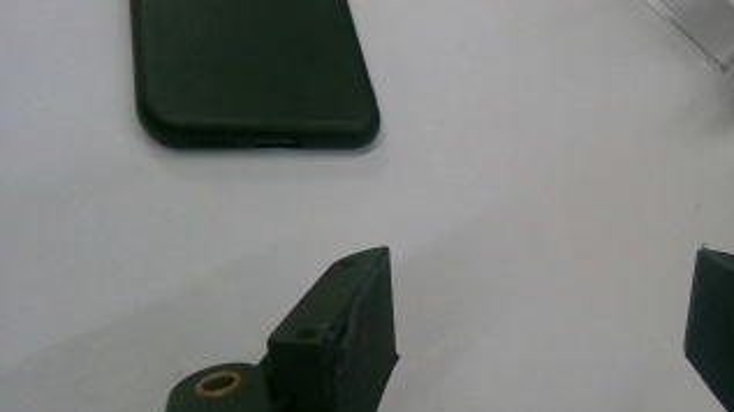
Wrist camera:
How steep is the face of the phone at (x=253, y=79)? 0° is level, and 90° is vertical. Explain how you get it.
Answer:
Normal (right, down, forward): x=0.17, y=-0.55, z=-0.82
Up: x=0.18, y=-0.55, z=-0.81
Result: 1°.
